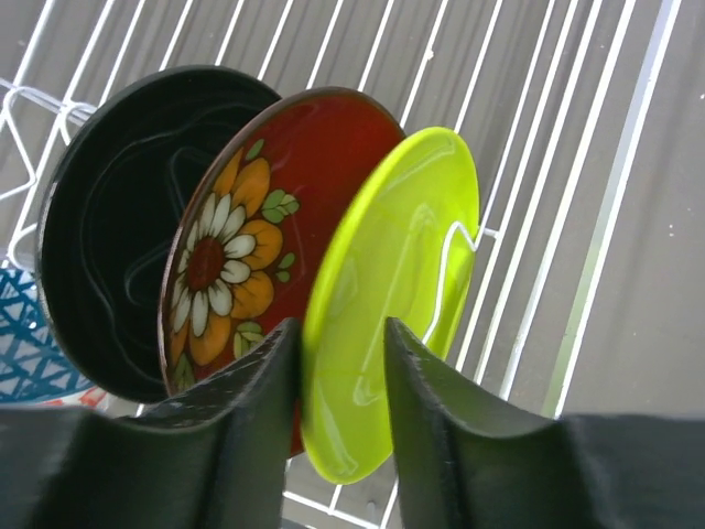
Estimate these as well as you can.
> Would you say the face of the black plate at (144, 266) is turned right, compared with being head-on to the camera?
Yes.
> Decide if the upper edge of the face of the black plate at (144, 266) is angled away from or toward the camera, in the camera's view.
Toward.
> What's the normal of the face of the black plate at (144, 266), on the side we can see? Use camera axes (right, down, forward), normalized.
x=0.78, y=0.21, z=-0.59
